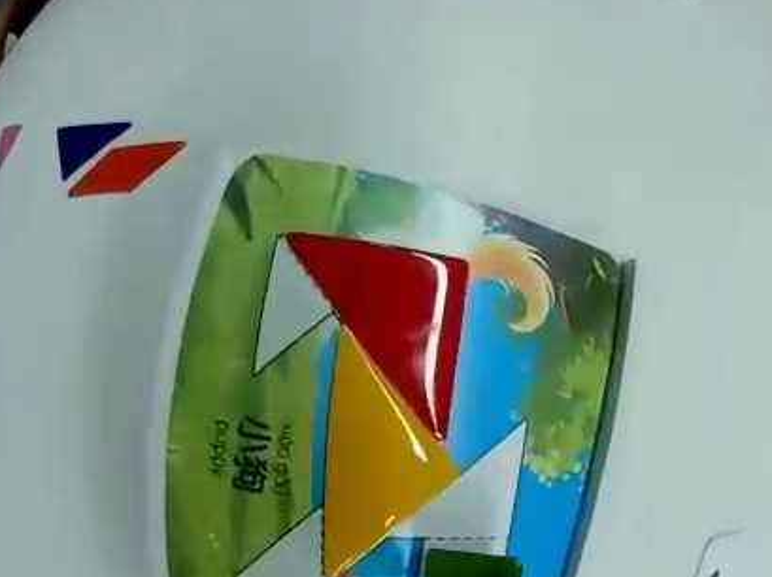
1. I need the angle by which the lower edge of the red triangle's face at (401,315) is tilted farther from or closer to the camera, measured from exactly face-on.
Closer to the camera by 8°.
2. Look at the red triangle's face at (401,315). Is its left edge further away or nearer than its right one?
Nearer.
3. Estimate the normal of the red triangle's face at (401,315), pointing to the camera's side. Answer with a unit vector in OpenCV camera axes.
[0.11, -0.21, -0.97]
